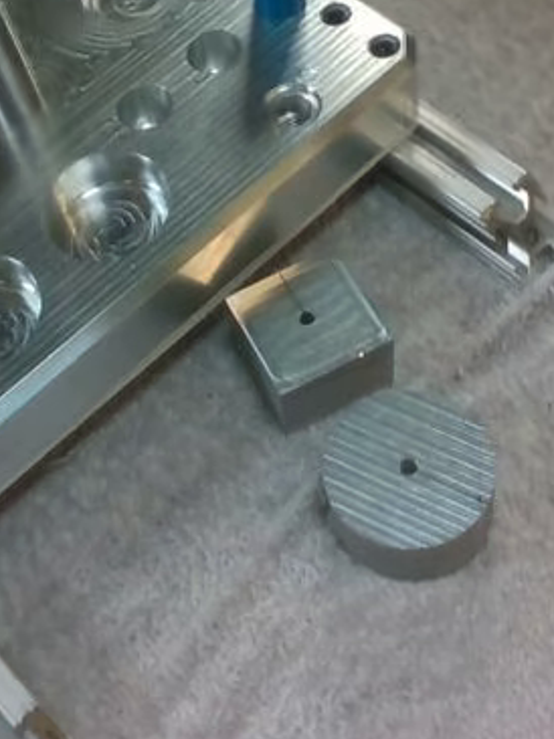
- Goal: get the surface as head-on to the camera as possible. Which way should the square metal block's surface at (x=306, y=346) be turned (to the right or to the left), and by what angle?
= turn it 7 deg to the right
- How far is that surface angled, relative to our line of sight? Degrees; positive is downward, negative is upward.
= -28
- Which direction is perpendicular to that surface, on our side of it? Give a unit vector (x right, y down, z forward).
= (-0.12, -0.45, -0.88)
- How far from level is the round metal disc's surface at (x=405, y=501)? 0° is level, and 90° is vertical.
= 2 deg
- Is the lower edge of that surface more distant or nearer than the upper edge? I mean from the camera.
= nearer
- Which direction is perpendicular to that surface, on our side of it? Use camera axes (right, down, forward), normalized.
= (-0.10, -0.44, -0.89)
